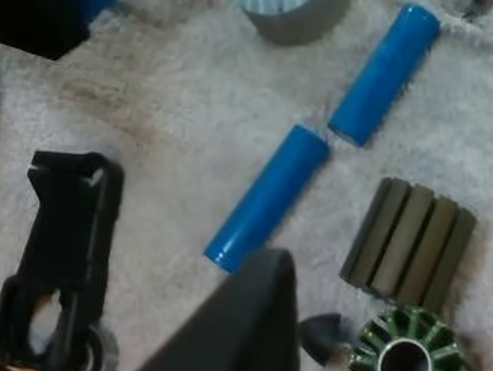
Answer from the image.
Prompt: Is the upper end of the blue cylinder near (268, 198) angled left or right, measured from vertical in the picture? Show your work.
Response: Ends: upper (314, 133); lower (220, 267)
Result: Right

